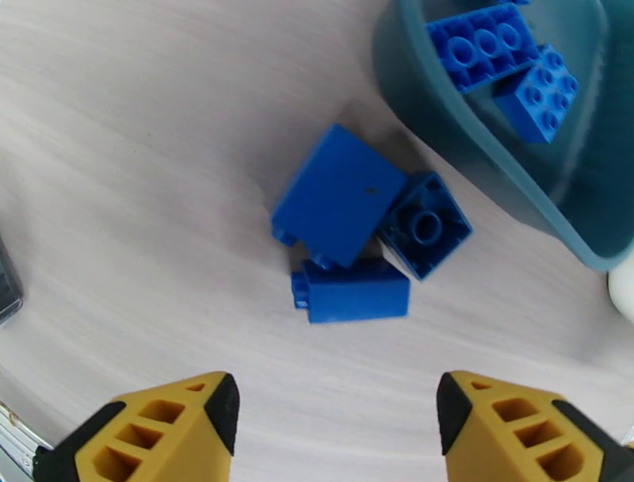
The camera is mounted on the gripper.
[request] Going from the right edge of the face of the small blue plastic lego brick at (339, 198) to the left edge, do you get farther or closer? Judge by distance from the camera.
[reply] Closer
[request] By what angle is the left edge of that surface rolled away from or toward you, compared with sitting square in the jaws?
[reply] 10° toward me
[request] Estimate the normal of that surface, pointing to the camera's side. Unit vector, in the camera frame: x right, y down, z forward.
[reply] (0.16, 0.17, -0.97)
